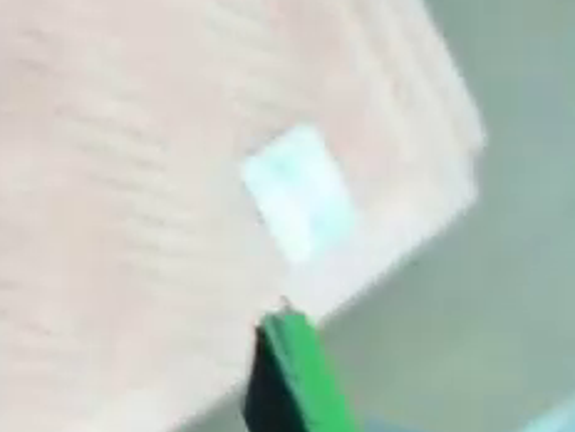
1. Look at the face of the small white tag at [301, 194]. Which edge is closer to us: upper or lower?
upper
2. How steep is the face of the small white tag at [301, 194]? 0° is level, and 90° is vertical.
1°
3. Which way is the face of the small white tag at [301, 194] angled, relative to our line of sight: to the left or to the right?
right
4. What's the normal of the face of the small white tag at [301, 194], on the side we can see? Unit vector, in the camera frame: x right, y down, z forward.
[0.45, 0.18, -0.88]
